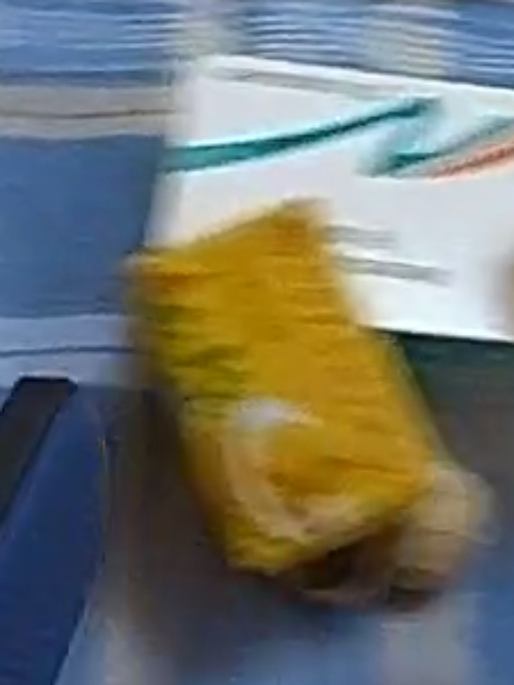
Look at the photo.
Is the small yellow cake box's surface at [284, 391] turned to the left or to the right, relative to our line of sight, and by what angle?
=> 2 degrees right.
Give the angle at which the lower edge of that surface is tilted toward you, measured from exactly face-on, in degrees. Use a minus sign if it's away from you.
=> 11
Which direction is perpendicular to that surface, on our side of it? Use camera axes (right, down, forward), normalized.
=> x=0.01, y=-0.23, z=-0.97
